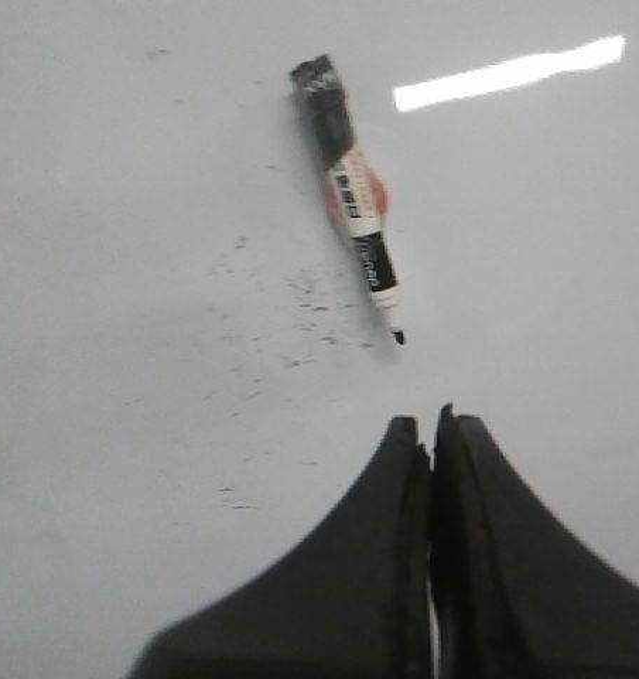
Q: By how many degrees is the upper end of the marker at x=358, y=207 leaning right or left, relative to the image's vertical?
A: 17° left.
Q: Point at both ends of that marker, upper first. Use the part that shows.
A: x=312, y=58 and x=401, y=344
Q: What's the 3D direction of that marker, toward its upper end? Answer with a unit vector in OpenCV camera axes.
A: (-0.31, -0.91, -0.27)
